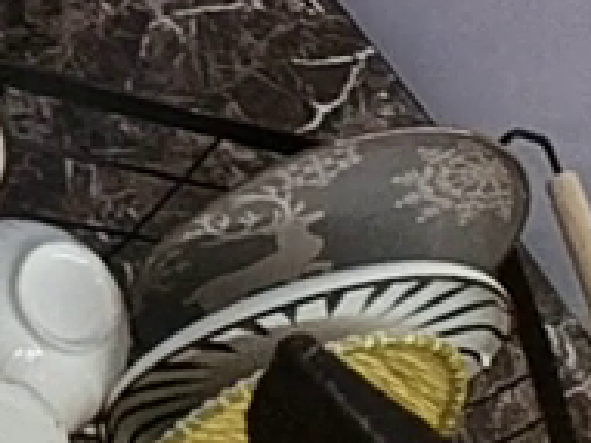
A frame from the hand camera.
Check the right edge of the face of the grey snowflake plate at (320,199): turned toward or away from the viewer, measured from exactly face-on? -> away
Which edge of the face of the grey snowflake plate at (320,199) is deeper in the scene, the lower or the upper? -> lower
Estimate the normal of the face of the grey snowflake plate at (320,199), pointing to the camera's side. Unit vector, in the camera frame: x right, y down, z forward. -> (0.24, 0.73, -0.64)
